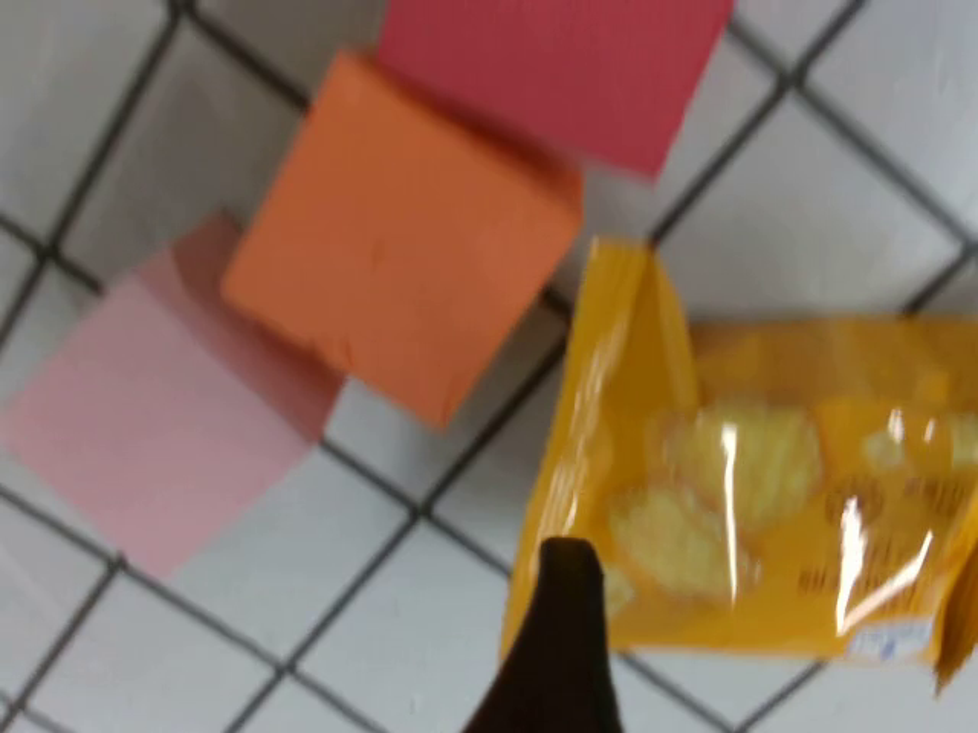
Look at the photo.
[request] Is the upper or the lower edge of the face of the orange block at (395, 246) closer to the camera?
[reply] Upper
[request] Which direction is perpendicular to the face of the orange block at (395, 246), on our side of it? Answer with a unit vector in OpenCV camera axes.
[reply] x=-0.01, y=0.30, z=-0.95
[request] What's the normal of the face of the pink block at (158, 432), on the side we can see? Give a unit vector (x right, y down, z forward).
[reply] x=-0.06, y=0.34, z=-0.94
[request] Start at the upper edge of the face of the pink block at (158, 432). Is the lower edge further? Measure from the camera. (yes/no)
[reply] Yes
